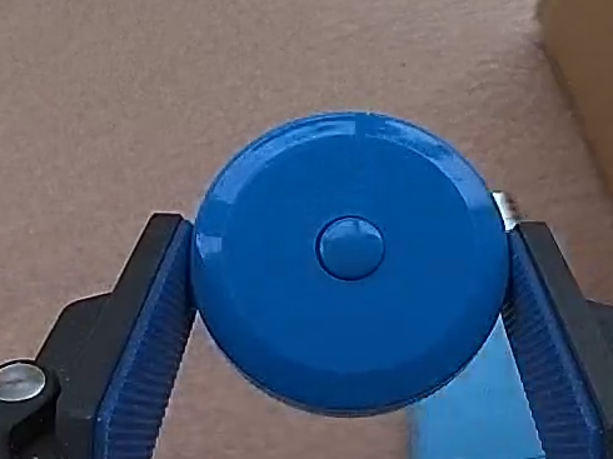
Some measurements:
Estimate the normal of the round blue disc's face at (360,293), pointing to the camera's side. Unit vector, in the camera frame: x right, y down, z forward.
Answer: (-0.04, -0.12, -0.99)
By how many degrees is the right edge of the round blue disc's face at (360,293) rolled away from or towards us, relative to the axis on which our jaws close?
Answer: 0 degrees
